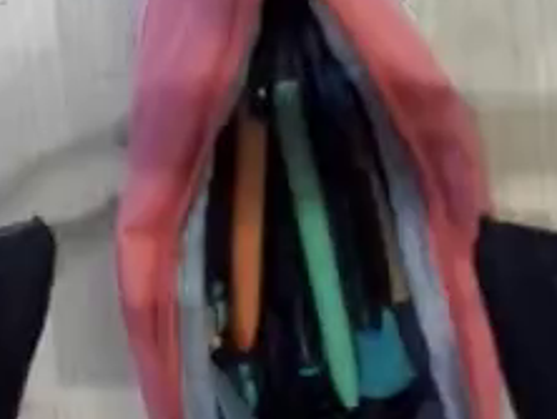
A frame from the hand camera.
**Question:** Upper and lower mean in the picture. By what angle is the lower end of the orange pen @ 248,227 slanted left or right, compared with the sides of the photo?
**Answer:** 3 deg left

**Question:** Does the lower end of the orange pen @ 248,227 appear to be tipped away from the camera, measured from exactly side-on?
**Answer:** yes

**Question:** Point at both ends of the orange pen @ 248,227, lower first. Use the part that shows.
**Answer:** 242,350 and 253,106

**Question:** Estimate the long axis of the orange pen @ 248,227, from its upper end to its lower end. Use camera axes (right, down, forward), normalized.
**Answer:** x=-0.05, y=0.97, z=0.22

